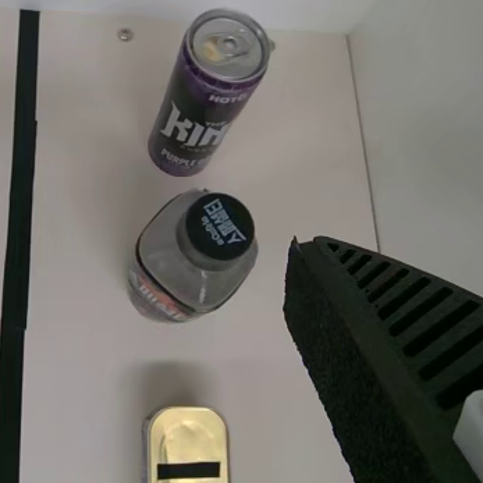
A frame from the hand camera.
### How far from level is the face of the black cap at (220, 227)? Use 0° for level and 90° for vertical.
2 degrees

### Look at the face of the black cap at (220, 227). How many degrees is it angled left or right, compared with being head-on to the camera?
15 degrees right

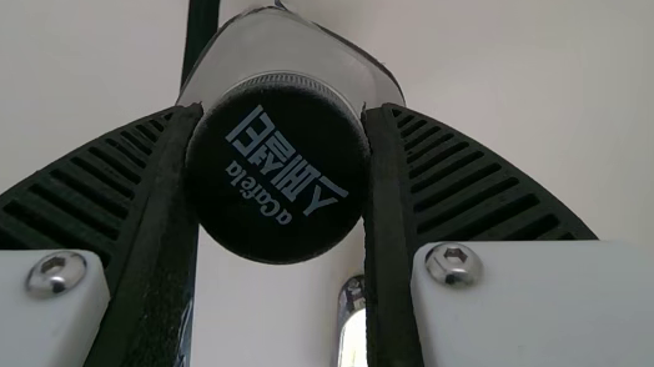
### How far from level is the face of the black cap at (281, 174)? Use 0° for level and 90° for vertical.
11 degrees

